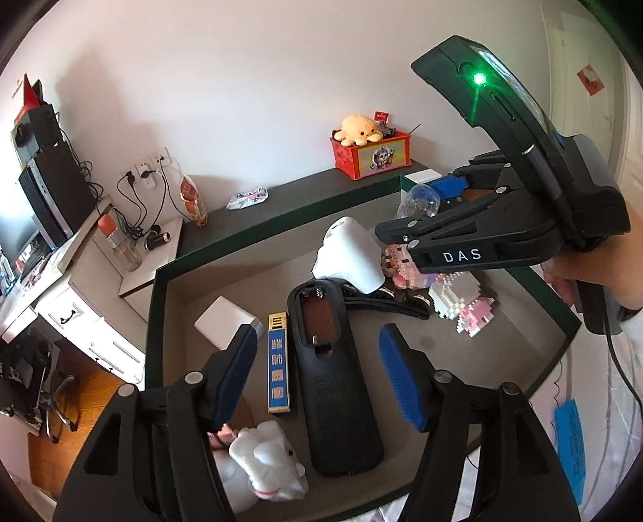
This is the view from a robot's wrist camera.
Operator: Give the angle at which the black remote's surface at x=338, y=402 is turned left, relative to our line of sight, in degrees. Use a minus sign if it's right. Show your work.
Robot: Normal (right, down, forward): [-0.18, -0.64, -0.75]
Result: 7
